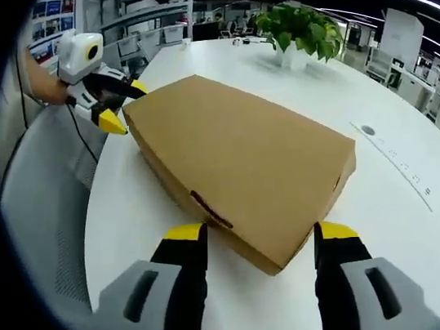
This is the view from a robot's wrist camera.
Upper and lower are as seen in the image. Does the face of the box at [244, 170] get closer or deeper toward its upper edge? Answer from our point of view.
deeper
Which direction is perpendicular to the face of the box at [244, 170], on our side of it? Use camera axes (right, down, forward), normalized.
[-0.11, -0.66, -0.74]
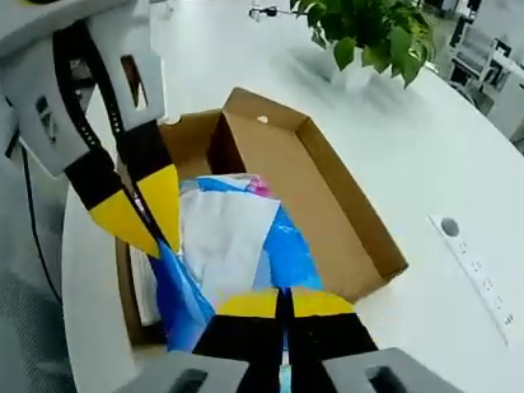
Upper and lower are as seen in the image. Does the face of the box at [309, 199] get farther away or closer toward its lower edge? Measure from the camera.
closer
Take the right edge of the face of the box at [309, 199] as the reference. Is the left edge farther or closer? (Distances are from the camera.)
closer
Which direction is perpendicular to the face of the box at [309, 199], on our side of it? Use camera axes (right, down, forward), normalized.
[0.52, -0.63, -0.58]
